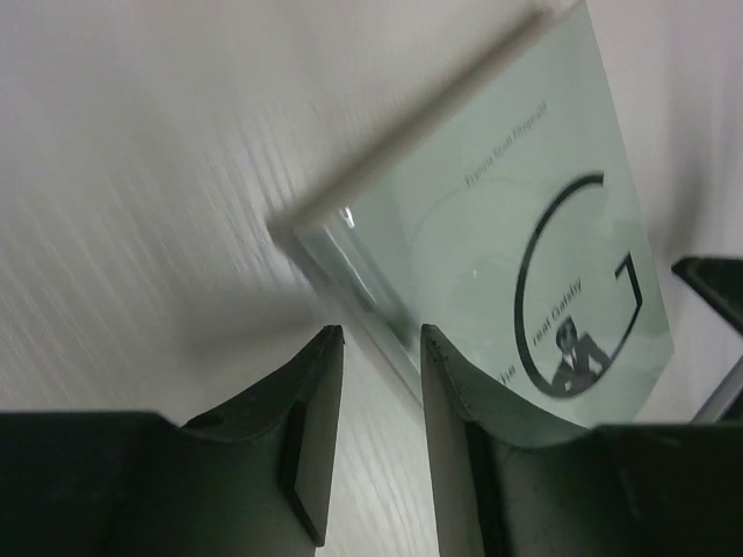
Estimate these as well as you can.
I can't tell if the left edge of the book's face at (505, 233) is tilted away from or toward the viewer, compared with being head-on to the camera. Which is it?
Toward.
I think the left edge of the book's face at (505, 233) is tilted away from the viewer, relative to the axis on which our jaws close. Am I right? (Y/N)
N
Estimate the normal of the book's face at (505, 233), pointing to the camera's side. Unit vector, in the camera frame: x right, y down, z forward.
(0.55, 0.14, -0.82)
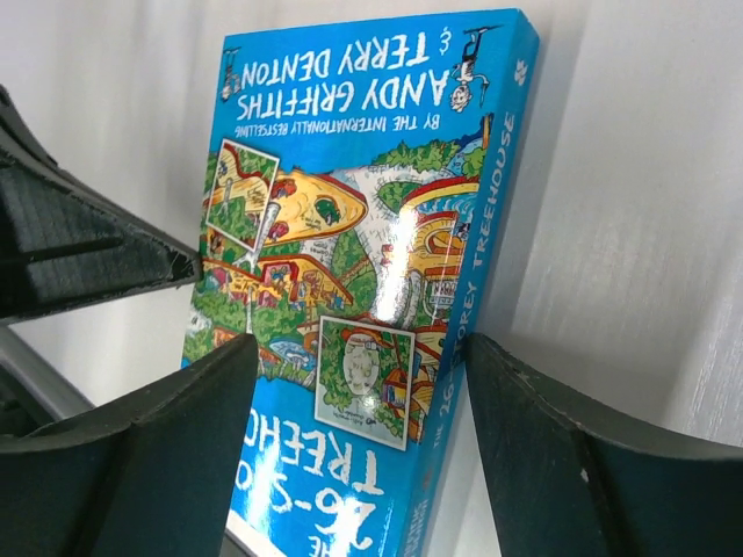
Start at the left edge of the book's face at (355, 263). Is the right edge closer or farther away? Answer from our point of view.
Closer.
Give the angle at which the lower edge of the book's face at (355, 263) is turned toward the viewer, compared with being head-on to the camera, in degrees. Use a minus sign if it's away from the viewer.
2
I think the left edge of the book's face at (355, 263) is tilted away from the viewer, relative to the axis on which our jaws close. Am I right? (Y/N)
Y
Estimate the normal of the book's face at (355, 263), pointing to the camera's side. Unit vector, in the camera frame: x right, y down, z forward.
(-0.56, 0.00, -0.83)
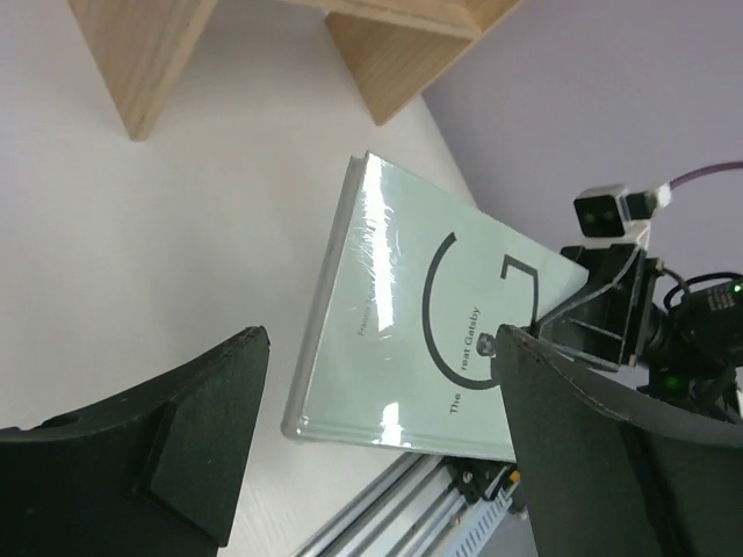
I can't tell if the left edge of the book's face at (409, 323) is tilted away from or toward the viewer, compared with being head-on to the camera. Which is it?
Toward.
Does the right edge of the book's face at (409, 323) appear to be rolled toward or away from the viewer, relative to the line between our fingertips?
Away.
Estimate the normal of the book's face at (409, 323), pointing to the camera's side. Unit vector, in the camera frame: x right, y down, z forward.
(0.55, -0.02, -0.83)
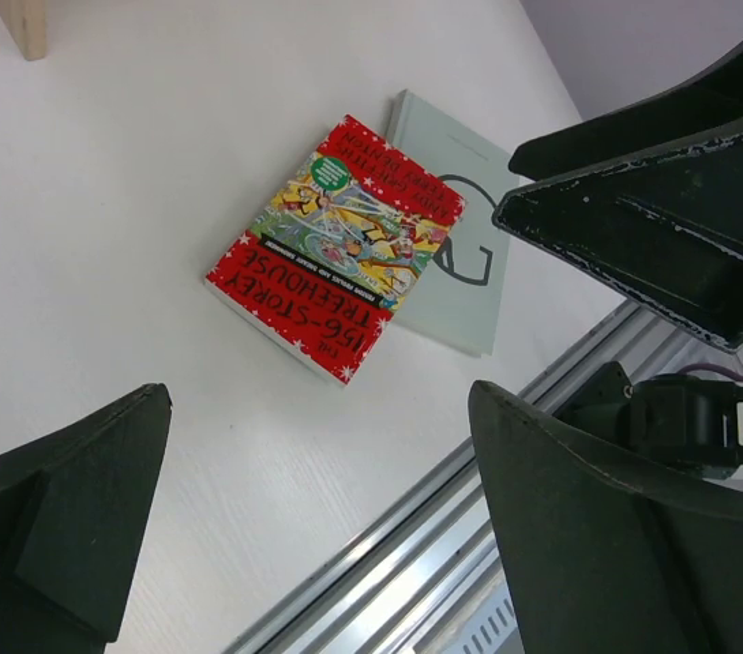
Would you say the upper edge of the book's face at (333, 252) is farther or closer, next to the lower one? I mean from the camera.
Farther.
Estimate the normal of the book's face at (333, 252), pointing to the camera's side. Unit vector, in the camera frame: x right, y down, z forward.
(0.33, -0.25, -0.91)
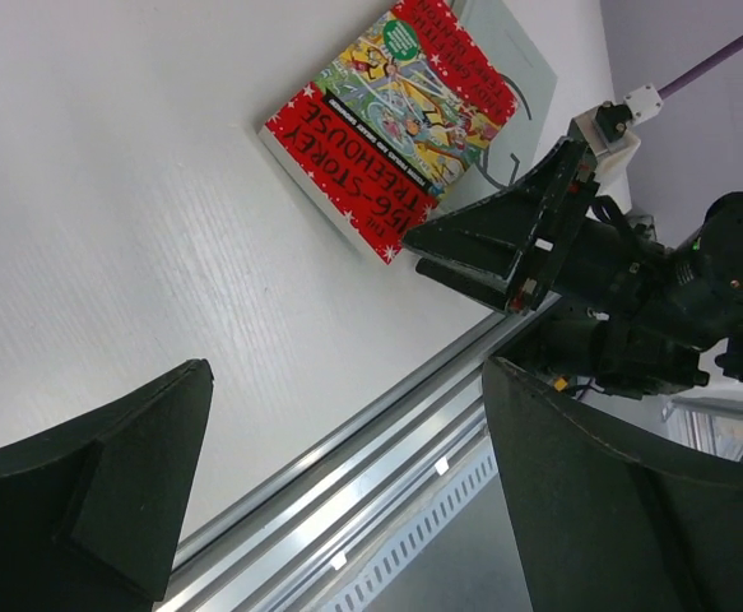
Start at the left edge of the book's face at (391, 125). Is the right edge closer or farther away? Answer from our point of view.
Farther away.
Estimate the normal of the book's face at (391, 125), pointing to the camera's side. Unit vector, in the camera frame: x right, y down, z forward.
(0.48, -0.04, -0.87)
